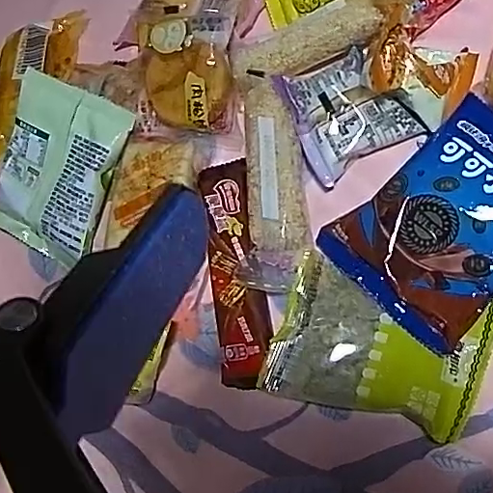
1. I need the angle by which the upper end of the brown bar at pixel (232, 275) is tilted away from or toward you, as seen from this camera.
away from me by 17 degrees
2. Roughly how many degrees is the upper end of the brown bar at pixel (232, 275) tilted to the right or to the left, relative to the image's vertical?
to the left by 8 degrees
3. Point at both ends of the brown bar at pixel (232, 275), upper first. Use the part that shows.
(219, 160) and (251, 390)
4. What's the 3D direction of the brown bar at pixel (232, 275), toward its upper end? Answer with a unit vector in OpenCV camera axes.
(-0.10, -0.94, 0.32)
